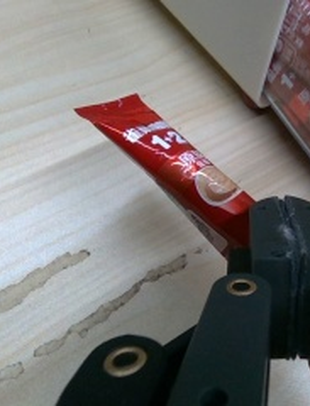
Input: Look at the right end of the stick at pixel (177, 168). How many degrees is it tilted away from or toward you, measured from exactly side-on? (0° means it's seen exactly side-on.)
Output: toward me by 18°
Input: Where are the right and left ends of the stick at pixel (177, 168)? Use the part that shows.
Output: (253, 237) and (92, 91)
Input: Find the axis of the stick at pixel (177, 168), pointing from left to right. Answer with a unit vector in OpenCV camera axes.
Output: x=0.70, y=0.67, z=-0.27
